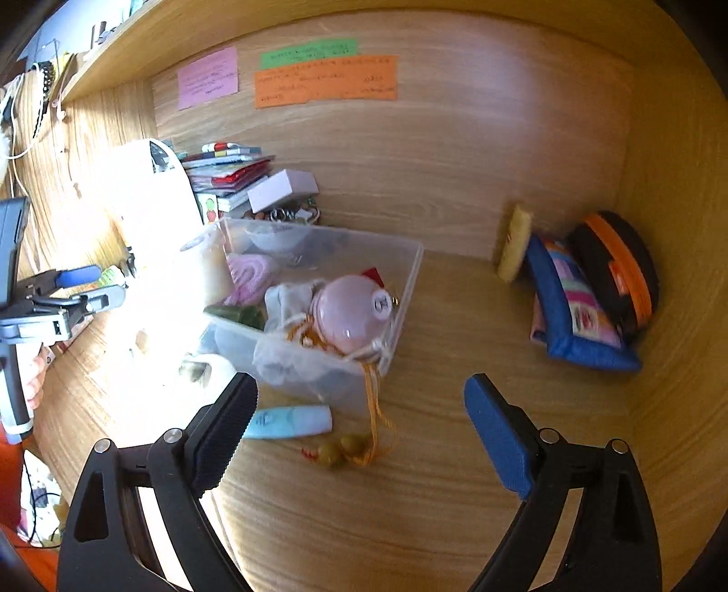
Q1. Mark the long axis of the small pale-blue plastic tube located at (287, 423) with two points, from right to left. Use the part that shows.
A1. (332, 418) and (241, 427)

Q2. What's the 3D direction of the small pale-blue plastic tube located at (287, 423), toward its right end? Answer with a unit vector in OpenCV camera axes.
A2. (0.98, -0.13, 0.14)

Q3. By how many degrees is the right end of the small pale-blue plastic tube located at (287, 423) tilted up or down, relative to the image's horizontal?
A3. up by 6 degrees

